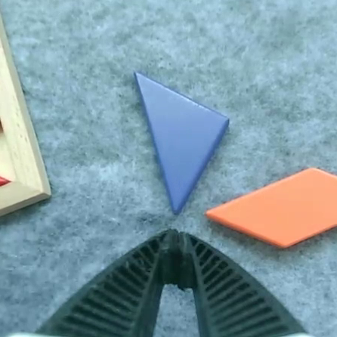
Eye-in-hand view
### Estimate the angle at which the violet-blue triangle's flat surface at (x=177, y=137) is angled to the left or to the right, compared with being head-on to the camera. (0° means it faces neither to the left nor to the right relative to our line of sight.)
5 degrees to the left

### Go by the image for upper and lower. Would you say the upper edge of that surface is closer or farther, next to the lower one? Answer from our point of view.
farther

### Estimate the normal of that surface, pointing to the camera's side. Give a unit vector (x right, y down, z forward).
x=-0.11, y=-0.25, z=-0.96

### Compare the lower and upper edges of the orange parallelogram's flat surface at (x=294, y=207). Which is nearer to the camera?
the lower edge

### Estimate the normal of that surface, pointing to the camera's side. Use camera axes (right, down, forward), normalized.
x=-0.12, y=-0.27, z=-0.95

